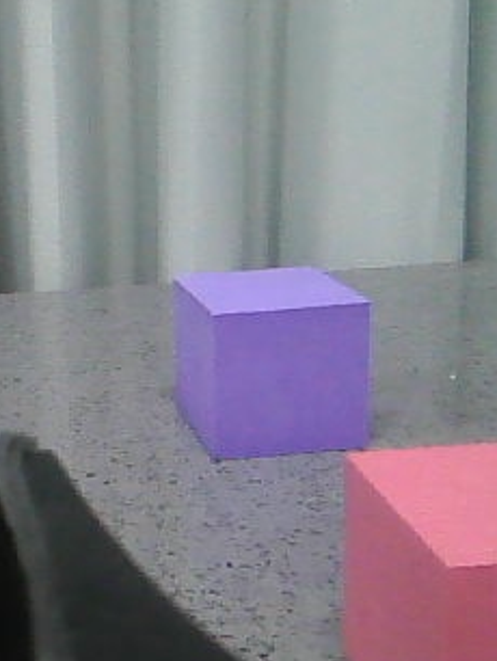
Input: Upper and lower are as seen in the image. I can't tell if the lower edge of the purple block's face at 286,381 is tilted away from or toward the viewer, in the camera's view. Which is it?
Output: Away
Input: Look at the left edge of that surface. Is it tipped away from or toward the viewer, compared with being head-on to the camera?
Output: Toward
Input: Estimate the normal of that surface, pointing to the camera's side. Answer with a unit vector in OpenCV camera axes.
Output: x=0.30, y=0.30, z=-0.90
